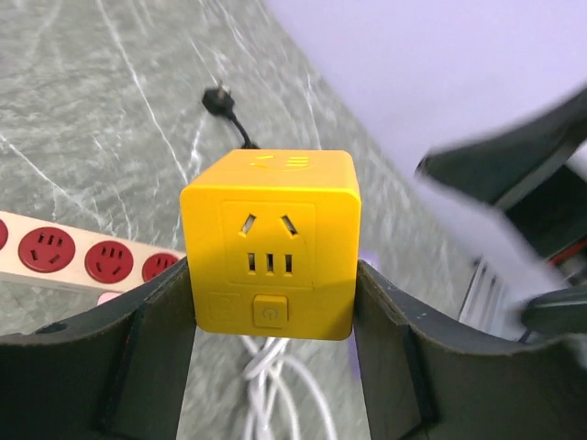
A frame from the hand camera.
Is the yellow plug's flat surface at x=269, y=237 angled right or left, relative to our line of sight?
left
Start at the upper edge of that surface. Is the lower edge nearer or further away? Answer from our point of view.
further away
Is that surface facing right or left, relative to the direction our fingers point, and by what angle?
5° left
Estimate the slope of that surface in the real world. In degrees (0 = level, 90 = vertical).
65°
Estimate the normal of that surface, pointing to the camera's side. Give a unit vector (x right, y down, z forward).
(-0.09, 0.39, -0.92)
